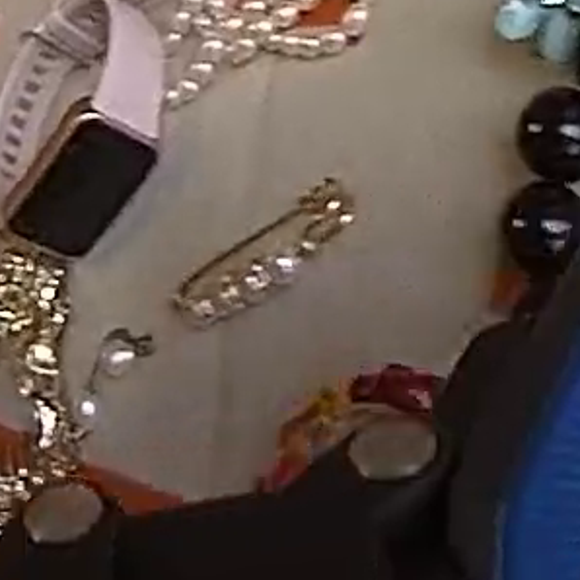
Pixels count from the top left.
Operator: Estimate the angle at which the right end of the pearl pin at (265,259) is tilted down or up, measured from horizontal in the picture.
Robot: up by 35 degrees
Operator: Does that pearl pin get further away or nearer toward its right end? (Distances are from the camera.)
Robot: nearer
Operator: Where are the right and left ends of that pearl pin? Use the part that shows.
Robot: (352,199) and (178,319)
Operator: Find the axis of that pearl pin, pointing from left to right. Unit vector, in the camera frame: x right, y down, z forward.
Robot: x=0.70, y=-0.46, z=-0.54
